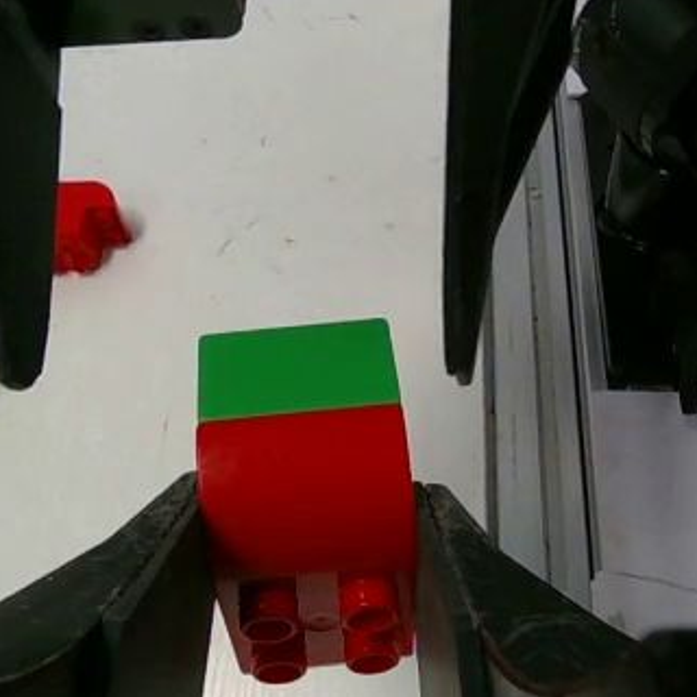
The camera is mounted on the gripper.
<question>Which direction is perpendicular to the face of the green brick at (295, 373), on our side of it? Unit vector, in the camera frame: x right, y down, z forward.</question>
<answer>[-0.03, -0.68, -0.73]</answer>
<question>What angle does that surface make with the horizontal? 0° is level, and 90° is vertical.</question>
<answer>9 degrees</answer>
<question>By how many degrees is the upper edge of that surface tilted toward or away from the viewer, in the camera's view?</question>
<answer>41 degrees away</answer>
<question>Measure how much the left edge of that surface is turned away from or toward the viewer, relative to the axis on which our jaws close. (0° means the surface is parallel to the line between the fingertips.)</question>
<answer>1 degree away</answer>
